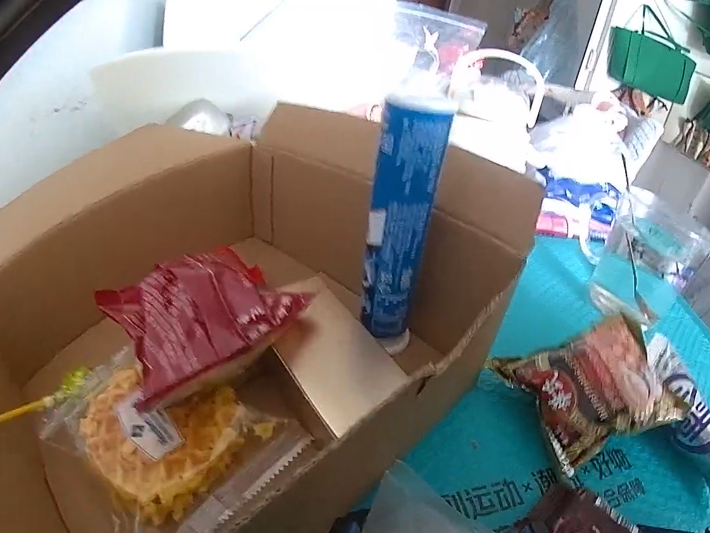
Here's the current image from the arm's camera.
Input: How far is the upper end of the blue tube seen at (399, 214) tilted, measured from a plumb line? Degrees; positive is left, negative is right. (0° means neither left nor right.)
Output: 0
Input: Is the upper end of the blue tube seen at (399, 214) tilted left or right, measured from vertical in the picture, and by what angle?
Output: Right by 8°.
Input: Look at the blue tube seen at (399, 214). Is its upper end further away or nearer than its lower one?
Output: Nearer.
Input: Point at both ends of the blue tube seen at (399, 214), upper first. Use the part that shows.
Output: (420, 91) and (383, 341)
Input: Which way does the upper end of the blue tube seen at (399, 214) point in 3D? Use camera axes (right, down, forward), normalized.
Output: [0.03, -0.81, -0.59]
